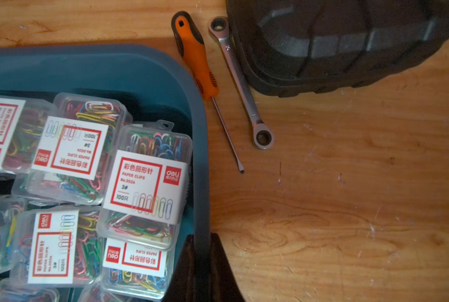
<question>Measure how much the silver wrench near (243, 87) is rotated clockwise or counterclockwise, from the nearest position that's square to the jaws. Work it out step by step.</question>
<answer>Ends: upper (215, 17); lower (267, 148)
Axis, lower to upper (right, down, forward): (-0.34, -0.93, 0.13)
Fingers: (-0.10, -0.46, 0.88)
Result: CCW by 24 deg.</answer>
